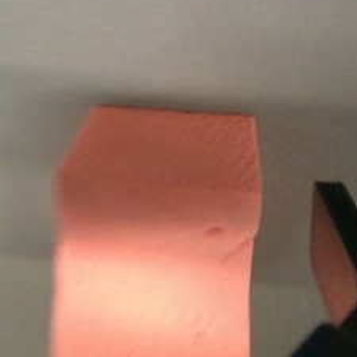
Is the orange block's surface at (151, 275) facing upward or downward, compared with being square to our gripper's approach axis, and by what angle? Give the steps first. Normal (right, down, forward): [-0.10, 0.41, -0.91]
Fingers: [-0.01, -0.39, 0.92]
Result: 2° downward.
